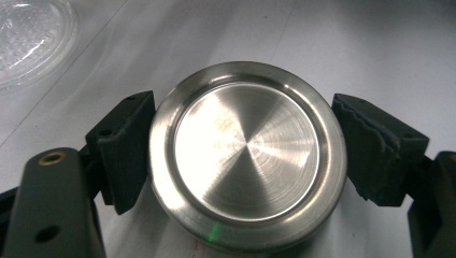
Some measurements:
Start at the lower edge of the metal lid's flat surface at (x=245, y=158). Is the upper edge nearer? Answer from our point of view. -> no
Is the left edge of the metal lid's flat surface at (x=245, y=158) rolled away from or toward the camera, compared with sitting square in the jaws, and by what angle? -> 1° toward
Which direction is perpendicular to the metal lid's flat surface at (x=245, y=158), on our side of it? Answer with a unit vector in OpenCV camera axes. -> x=0.01, y=-0.36, z=-0.93
